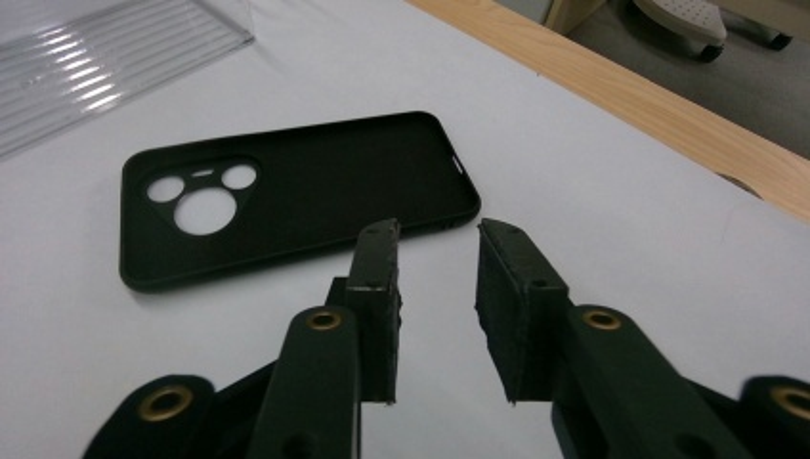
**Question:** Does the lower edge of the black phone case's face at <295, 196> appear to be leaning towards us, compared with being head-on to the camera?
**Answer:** yes

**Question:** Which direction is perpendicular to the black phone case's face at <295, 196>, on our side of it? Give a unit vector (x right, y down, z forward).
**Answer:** x=0.08, y=-0.55, z=-0.83

